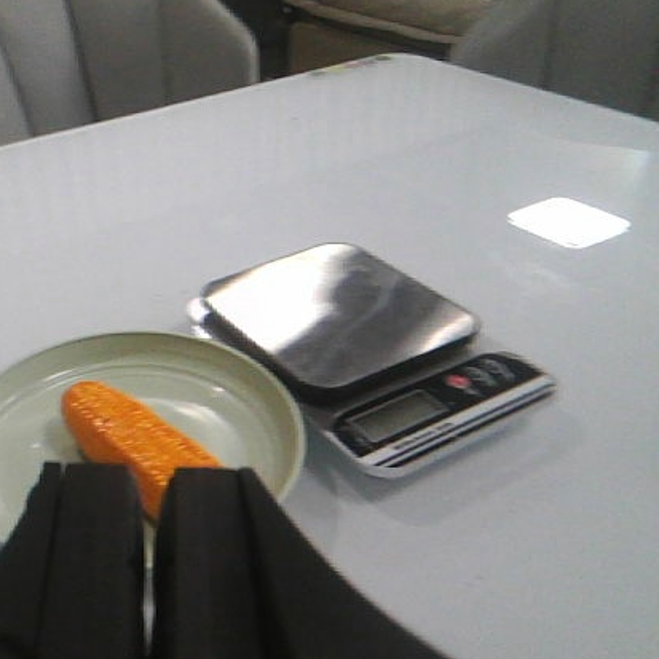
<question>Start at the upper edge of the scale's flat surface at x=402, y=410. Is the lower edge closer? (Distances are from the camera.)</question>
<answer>yes</answer>
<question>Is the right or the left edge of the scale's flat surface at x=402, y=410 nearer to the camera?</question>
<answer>left</answer>
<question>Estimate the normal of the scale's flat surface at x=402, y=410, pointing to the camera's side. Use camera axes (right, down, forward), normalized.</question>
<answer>x=0.14, y=-0.78, z=-0.61</answer>
